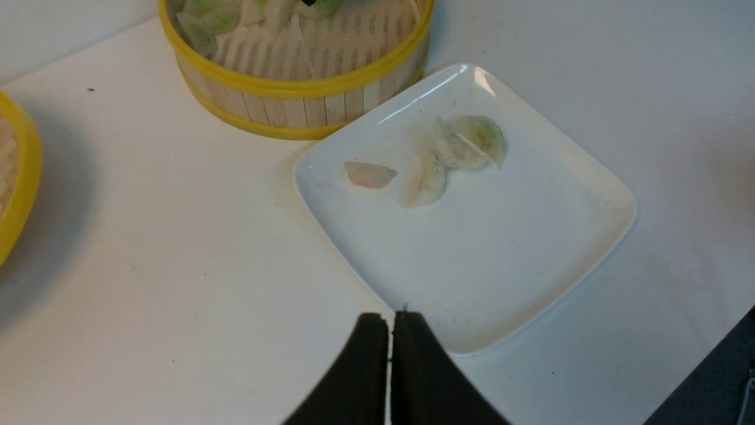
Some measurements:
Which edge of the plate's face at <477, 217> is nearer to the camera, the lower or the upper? Lower
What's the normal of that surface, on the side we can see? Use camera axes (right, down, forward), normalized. [0.03, -0.49, -0.87]
